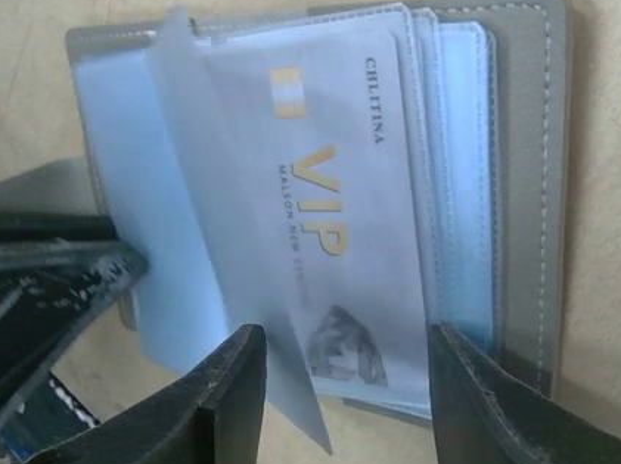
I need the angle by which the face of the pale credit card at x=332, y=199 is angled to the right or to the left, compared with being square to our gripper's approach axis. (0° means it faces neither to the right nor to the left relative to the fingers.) 29 degrees left.
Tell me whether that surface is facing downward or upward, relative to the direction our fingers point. Up.
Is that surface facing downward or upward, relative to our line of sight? Down.
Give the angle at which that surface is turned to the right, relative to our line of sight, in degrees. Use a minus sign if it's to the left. -28
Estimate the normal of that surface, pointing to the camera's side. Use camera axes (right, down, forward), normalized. (-0.49, 0.27, -0.83)
